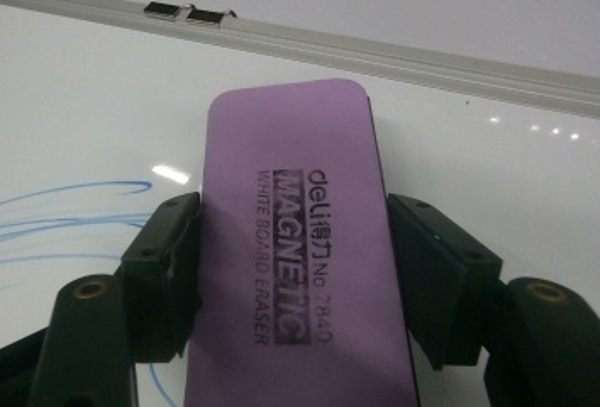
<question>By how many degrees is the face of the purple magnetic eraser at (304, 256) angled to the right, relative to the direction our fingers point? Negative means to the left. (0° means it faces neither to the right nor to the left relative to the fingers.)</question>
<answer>-10</answer>
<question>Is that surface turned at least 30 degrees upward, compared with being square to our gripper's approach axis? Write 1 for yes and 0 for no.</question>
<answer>1</answer>
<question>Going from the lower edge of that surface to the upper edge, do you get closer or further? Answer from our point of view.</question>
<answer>Further</answer>
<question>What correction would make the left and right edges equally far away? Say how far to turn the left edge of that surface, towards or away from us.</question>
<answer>Turn it 1 degree towards us</answer>
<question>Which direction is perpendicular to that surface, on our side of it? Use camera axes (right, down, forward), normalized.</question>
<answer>[-0.02, -0.37, -0.93]</answer>
